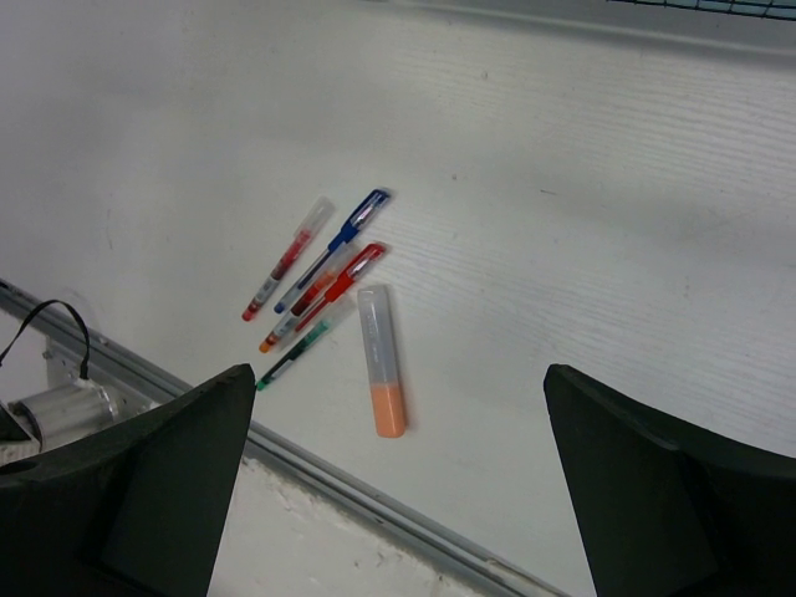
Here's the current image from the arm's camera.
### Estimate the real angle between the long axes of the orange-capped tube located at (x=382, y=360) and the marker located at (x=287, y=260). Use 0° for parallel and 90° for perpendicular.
55 deg

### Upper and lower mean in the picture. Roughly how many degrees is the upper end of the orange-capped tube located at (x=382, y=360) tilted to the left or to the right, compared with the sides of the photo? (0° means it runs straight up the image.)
8 deg left

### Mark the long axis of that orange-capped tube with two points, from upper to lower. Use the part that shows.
(x=372, y=286) and (x=392, y=438)

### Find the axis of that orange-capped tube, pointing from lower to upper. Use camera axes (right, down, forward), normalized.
(-0.14, -0.99, 0.00)

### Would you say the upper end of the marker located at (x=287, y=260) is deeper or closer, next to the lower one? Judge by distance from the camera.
closer

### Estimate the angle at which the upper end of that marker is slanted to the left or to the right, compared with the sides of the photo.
35 deg right

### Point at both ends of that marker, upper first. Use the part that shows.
(x=329, y=200) and (x=245, y=320)

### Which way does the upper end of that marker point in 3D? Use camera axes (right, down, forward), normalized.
(0.59, -0.65, -0.47)

